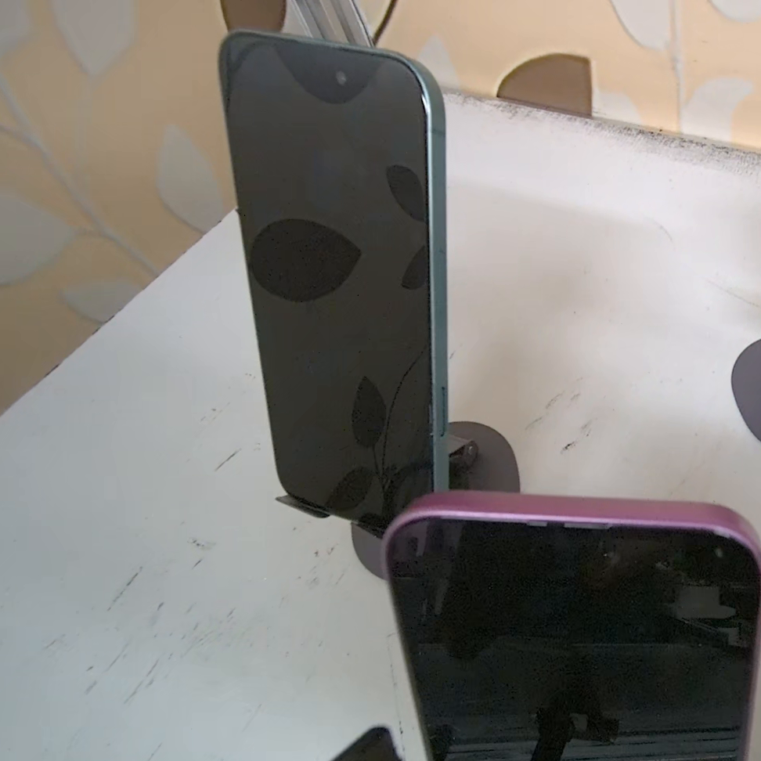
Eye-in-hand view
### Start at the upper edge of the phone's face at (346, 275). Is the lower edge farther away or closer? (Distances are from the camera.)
Farther away.

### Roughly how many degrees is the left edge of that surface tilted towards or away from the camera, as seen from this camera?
Away from the camera by 43°.

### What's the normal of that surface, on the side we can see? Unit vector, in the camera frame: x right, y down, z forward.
x=-0.63, y=0.26, z=-0.73

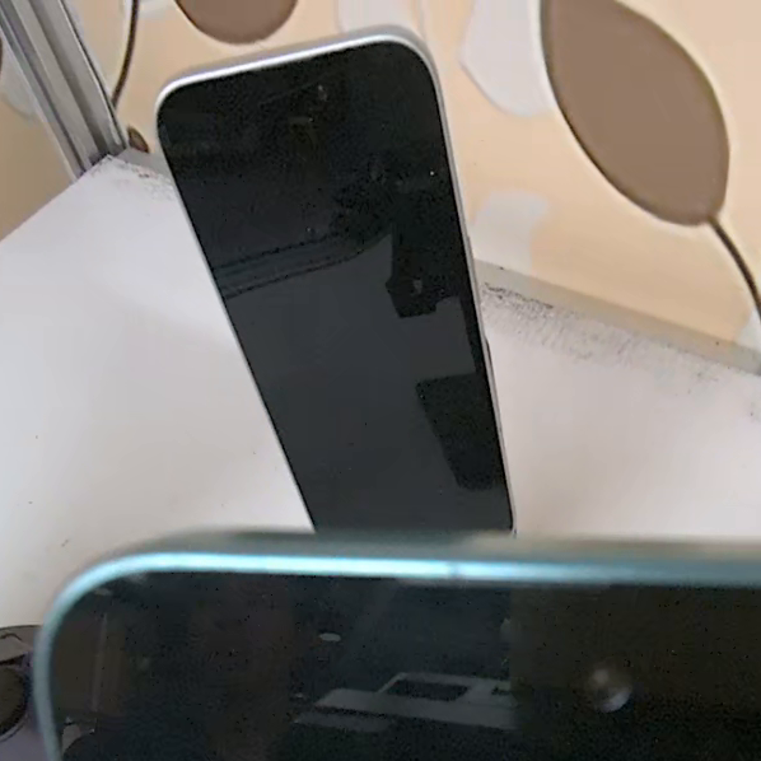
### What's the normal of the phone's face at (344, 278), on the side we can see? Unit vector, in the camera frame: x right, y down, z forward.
x=-0.02, y=0.52, z=-0.86

